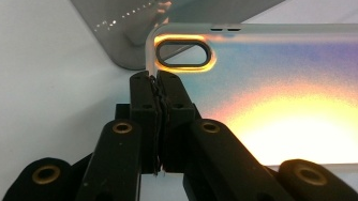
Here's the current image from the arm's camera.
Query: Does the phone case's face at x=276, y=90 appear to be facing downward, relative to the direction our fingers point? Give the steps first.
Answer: Normal (right, down, forward): x=0.18, y=-0.15, z=-0.97
Fingers: x=-0.19, y=-0.37, z=0.91
Result: no
